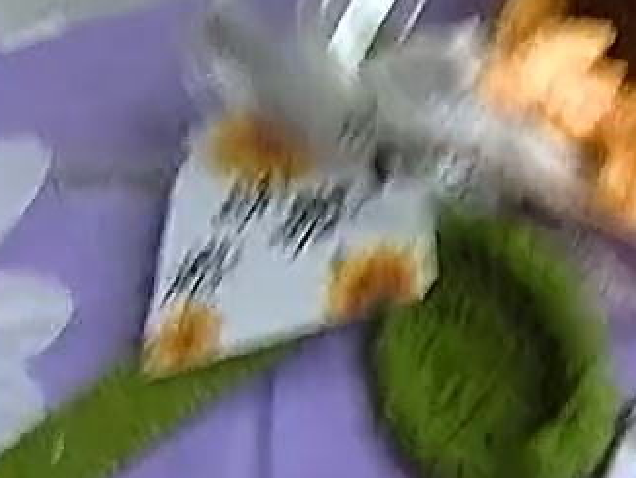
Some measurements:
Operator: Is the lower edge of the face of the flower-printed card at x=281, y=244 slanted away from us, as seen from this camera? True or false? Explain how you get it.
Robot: Normal (right, down, forward): (-0.43, -0.69, -0.58)
Result: false
